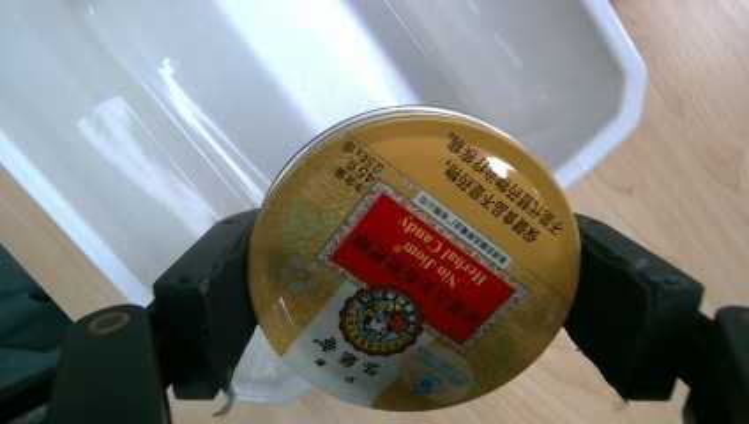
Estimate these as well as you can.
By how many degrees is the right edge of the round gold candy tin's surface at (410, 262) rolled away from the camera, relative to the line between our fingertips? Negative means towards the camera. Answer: 0
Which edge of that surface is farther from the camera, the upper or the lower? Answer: lower
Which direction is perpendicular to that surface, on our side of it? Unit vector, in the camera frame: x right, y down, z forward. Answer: (0.00, 0.24, -0.97)
